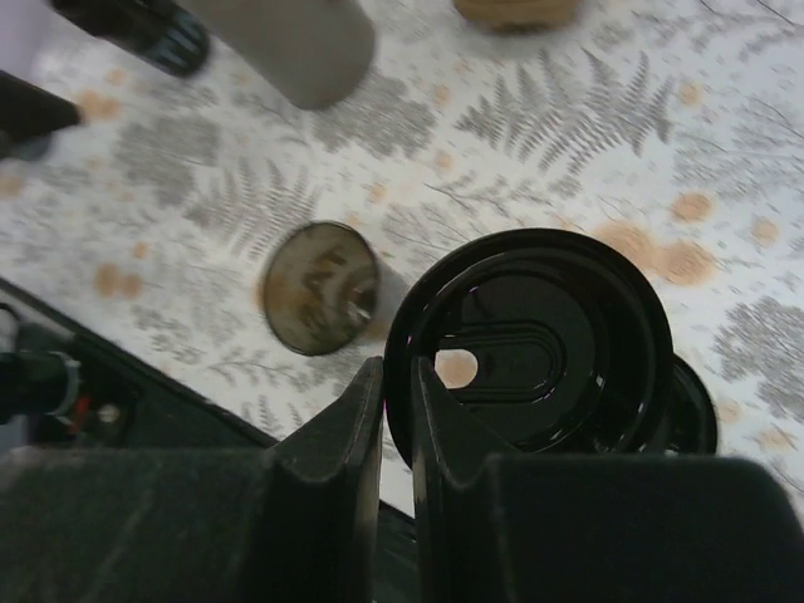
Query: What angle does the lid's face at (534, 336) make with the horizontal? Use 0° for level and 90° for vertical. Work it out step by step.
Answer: Normal (right, down, forward): x=0.05, y=0.40, z=-0.92
Up: x=-0.36, y=-0.14, z=-0.92
Result: 39°
